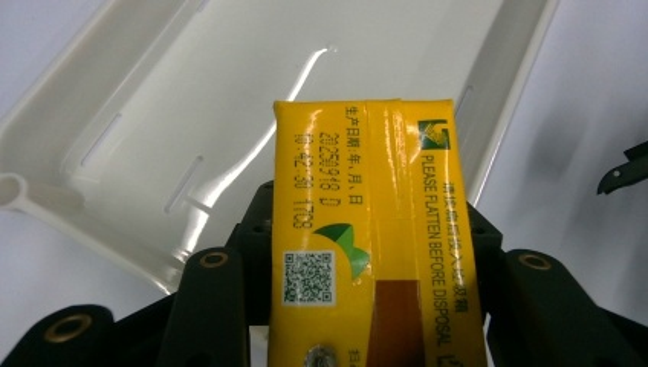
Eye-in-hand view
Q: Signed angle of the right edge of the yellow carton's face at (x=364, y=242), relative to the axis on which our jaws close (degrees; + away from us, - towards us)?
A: 1
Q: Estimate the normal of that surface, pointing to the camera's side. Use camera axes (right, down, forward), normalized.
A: (0.01, -0.21, -0.98)
